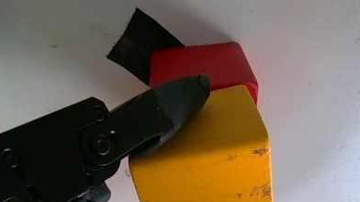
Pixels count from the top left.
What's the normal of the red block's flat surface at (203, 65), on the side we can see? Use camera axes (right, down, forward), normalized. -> (-0.10, -0.89, -0.44)
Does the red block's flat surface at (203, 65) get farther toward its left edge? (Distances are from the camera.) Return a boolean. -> true
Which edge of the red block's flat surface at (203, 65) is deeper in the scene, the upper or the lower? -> the upper edge
